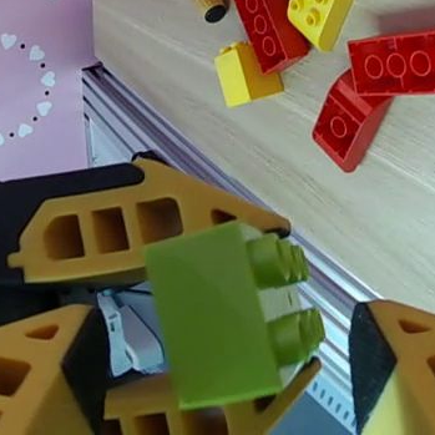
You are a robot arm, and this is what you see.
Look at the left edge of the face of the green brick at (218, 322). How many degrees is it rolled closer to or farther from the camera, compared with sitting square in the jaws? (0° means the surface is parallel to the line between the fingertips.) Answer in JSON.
{"direction": "farther", "degrees": 18}
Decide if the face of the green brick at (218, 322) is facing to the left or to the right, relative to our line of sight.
Left.
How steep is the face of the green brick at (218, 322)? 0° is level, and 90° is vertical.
49°.
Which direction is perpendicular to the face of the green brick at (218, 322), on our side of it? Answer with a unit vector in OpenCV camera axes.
[-0.32, -0.12, -0.94]
